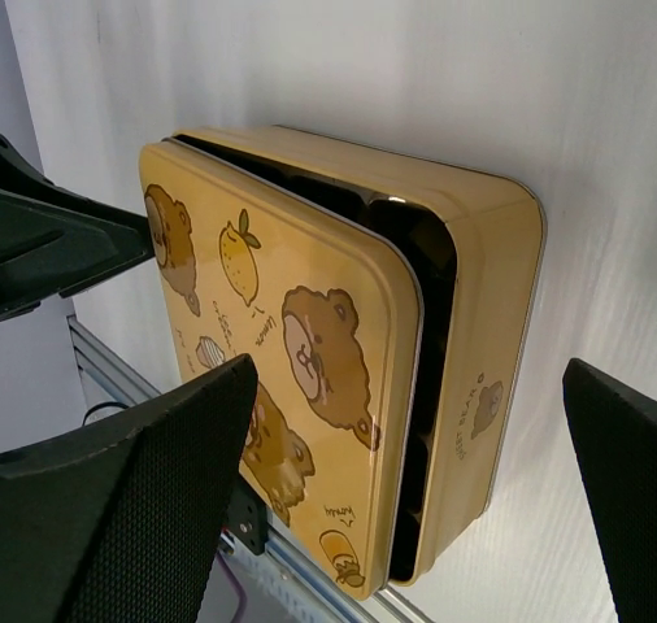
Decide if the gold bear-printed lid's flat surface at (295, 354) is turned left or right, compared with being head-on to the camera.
left
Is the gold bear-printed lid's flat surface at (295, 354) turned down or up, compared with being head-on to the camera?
down
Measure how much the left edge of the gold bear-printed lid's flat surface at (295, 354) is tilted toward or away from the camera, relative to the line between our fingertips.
42 deg away
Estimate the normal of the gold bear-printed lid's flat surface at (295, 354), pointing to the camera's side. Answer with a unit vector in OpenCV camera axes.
x=-0.78, y=0.29, z=-0.56
